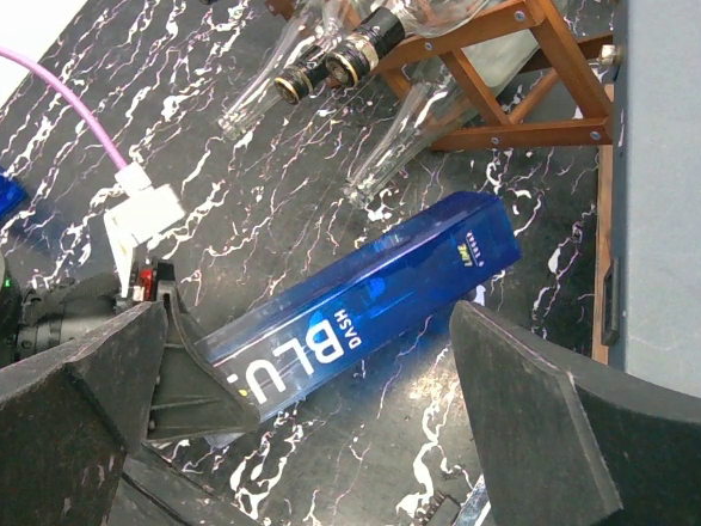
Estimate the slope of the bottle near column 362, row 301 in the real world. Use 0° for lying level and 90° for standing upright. 9 degrees
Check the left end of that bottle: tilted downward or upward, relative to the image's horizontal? downward
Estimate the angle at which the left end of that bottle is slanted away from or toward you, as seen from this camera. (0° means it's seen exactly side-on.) 14 degrees toward me
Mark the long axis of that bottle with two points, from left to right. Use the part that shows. column 218, row 387 and column 508, row 213
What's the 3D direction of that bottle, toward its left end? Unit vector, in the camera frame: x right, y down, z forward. (-0.84, 0.49, -0.24)
